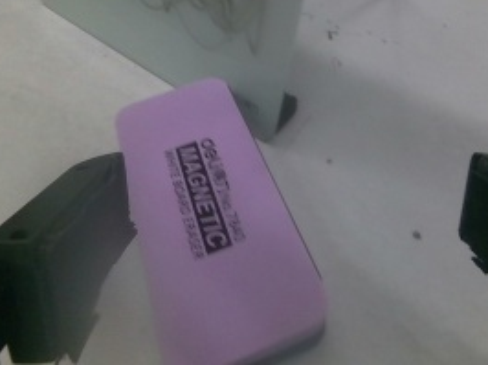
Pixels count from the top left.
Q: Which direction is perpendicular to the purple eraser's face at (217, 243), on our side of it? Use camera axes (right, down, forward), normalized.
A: (-0.15, -0.52, -0.84)
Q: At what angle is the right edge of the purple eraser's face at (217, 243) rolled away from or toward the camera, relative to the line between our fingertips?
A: 7 deg toward the camera.
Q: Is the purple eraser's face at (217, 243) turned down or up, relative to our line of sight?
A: Up.
